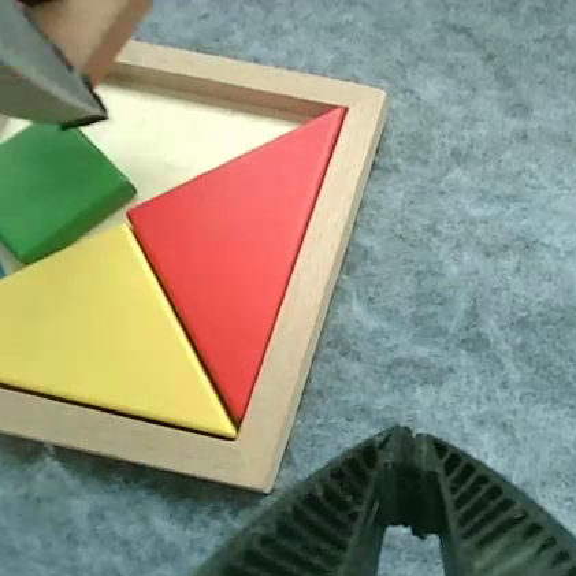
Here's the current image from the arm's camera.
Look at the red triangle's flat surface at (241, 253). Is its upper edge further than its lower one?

Yep.

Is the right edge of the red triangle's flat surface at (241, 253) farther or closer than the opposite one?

Closer.

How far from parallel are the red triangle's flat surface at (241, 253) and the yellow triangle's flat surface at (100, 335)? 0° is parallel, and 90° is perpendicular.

1°.

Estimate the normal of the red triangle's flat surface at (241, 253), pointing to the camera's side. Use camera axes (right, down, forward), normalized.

[-0.18, -0.41, -0.89]

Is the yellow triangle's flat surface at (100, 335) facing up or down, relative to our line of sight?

Up.

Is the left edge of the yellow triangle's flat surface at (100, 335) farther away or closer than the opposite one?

Farther away.

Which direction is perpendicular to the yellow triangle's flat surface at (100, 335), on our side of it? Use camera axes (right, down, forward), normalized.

[-0.21, -0.40, -0.89]

